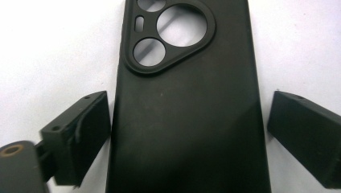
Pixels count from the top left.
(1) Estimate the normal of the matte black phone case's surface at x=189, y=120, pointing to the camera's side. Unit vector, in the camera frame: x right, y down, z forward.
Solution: [-0.02, -0.23, -0.97]
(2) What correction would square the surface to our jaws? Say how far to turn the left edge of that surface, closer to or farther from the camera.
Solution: Turn it 1 degree closer to the camera.
